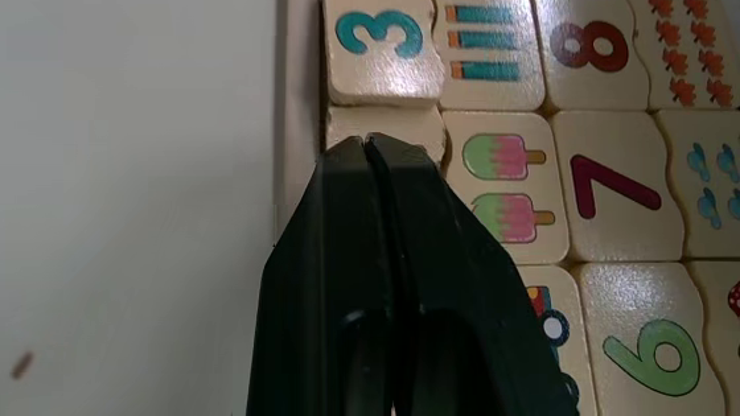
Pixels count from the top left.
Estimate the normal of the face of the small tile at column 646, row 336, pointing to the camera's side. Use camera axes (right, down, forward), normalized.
x=0.21, y=-0.10, z=-0.97

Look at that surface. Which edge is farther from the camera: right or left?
the right edge

